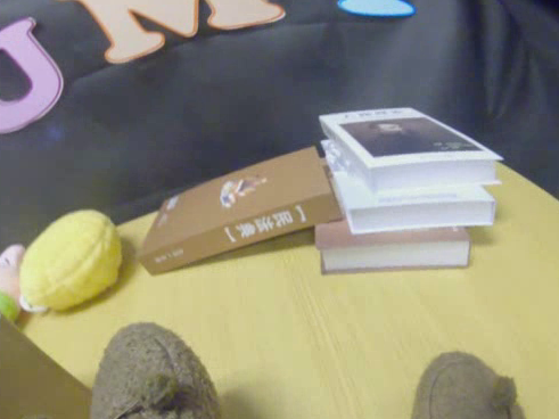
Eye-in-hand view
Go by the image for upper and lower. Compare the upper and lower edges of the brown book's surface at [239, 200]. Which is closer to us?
Lower.

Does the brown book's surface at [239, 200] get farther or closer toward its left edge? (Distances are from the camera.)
Farther.

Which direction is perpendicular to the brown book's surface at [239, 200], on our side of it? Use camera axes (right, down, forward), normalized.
(-0.38, -0.79, -0.48)

